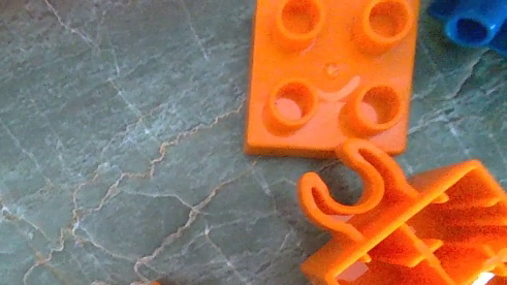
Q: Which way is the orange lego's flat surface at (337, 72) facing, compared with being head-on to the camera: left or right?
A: right
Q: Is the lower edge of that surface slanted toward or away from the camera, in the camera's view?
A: toward the camera
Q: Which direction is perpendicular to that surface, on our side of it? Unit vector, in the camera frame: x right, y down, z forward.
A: x=0.14, y=-0.17, z=-0.98
